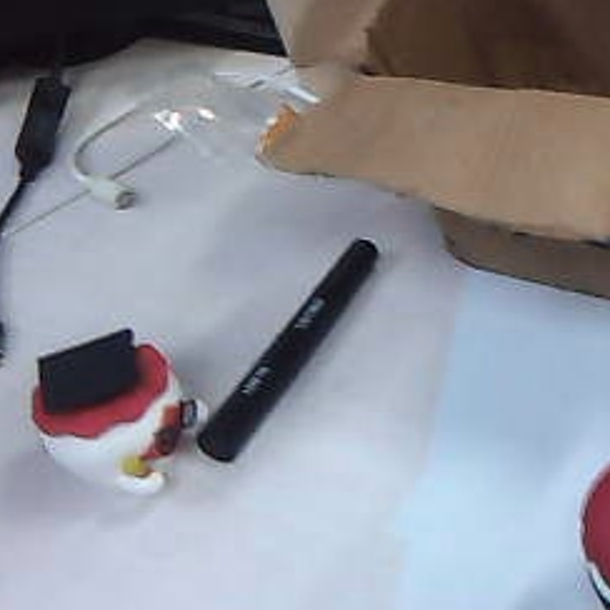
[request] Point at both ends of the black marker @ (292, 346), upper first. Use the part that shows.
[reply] (371, 243) and (209, 455)
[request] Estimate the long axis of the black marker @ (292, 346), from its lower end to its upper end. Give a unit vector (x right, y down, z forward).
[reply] (0.47, -0.62, 0.63)
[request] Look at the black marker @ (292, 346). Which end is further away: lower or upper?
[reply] Upper.
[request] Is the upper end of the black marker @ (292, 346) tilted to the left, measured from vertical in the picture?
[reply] No.
